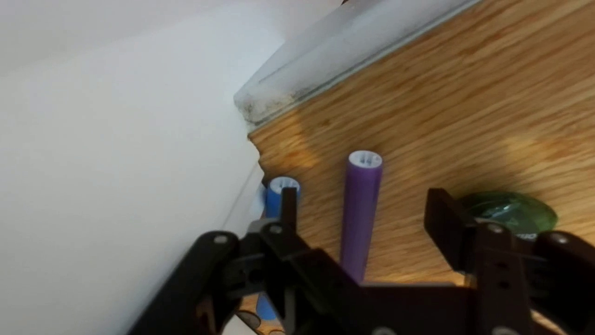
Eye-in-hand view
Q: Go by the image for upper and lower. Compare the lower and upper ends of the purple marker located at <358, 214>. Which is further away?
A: lower
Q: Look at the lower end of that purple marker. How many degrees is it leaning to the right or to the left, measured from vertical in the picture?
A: 7 degrees left
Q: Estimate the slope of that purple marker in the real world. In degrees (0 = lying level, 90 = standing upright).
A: 2 degrees
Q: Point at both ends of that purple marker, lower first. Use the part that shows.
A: <349, 281> and <367, 150>
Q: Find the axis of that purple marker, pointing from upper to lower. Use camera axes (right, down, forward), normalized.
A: [0.01, 0.82, 0.57]
